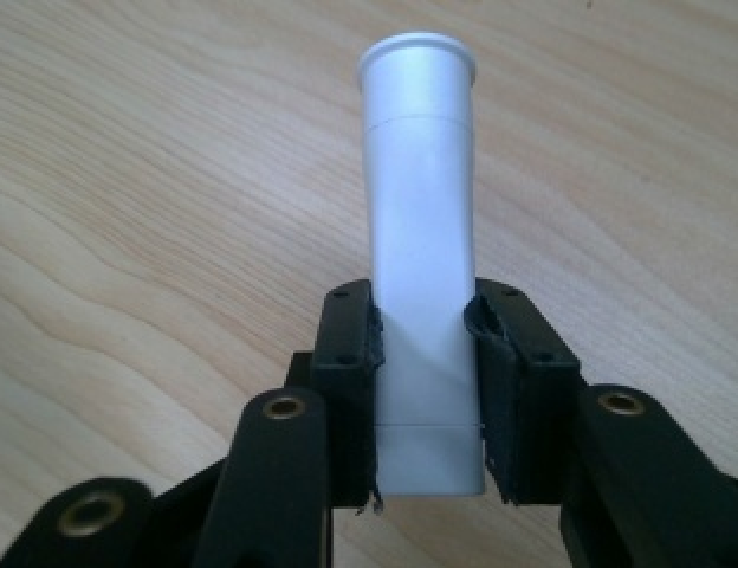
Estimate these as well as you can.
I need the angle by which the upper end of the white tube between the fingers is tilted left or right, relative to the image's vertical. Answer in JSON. {"direction": "left", "degrees": 1}
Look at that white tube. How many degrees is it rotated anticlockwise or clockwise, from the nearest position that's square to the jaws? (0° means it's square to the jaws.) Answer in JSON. {"direction": "anticlockwise", "degrees": 1}
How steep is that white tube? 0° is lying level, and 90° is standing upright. 14°
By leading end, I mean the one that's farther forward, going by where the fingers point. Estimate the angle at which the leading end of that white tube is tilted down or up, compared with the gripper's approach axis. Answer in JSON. {"direction": "up", "degrees": 65}
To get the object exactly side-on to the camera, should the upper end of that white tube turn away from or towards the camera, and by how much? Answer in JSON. {"turn": "towards", "degrees": 11}
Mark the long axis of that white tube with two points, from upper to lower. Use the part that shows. x=416, y=33 and x=428, y=495
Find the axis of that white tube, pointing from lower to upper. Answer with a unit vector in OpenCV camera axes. (-0.01, -0.99, 0.13)
